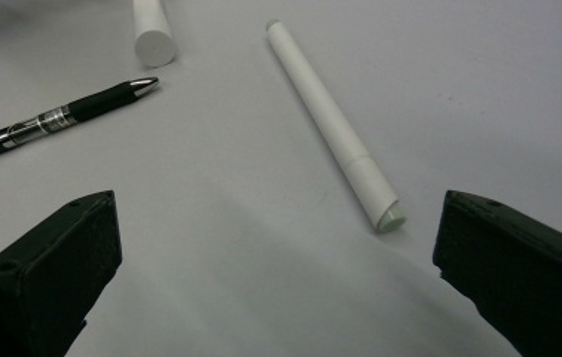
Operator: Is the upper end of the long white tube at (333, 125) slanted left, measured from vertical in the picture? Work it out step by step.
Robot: Ends: upper (270, 24); lower (395, 228)
Result: yes
